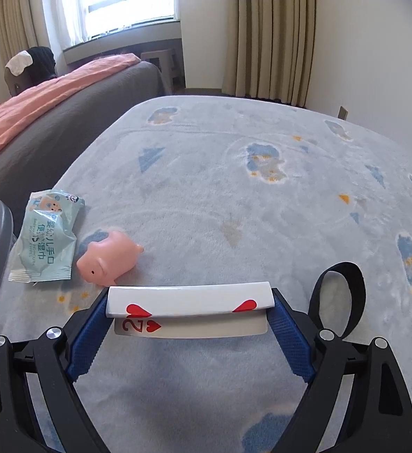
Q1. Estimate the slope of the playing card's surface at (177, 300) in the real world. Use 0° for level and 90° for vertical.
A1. 5°

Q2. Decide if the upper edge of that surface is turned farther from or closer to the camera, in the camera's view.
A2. farther

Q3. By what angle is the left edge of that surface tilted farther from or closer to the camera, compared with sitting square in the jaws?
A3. closer by 2°

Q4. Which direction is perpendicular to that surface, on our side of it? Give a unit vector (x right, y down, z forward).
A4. [0.08, -0.63, -0.77]

